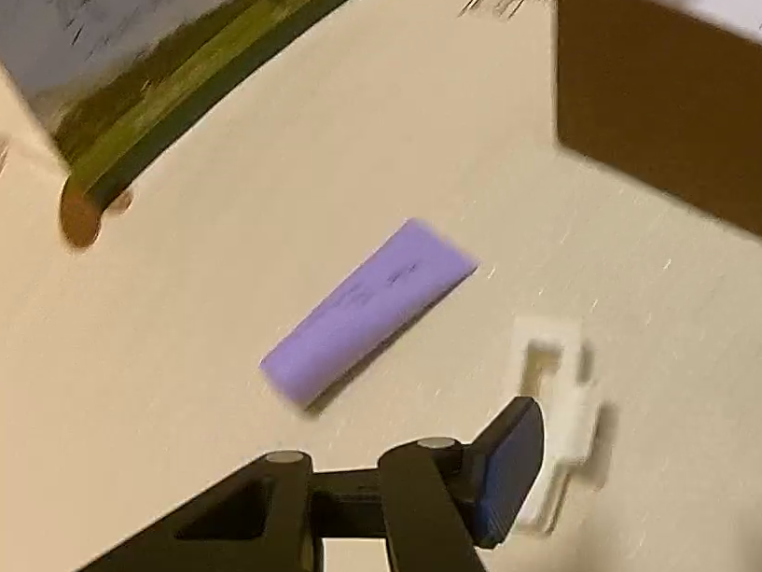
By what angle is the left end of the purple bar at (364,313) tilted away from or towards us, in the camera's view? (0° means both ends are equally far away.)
towards by 20 degrees
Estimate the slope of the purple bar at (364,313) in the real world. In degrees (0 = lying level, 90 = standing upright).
11 degrees
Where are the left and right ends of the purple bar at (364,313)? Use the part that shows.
(277,393) and (454,235)
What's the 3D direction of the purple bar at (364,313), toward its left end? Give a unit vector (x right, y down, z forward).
[-0.71, 0.60, -0.37]
